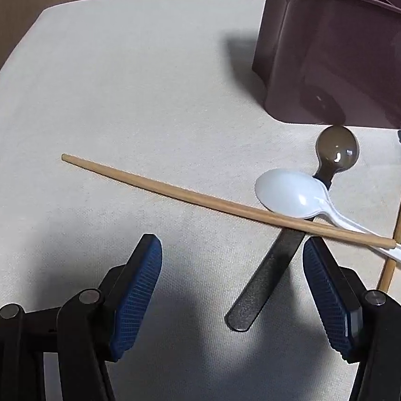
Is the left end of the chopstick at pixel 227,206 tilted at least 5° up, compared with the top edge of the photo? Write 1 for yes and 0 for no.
1

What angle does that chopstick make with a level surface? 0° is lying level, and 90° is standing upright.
2°

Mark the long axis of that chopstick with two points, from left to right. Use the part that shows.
61,156 and 395,246

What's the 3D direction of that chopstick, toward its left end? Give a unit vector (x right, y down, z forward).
(-0.96, -0.26, 0.11)

